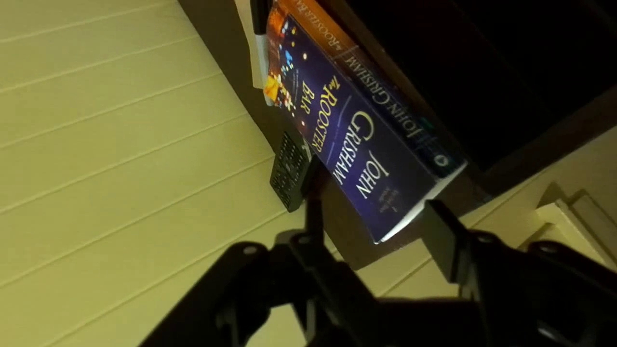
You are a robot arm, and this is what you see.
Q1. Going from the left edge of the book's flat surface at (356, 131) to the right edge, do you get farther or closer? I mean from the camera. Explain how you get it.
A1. Normal (right, down, forward): [-0.82, 0.36, -0.44]
Result: Closer.

